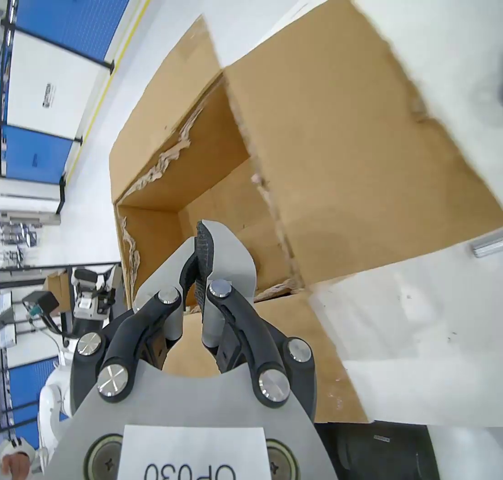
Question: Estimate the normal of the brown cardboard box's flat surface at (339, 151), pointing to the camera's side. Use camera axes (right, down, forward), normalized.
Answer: (-0.36, -0.07, -0.93)

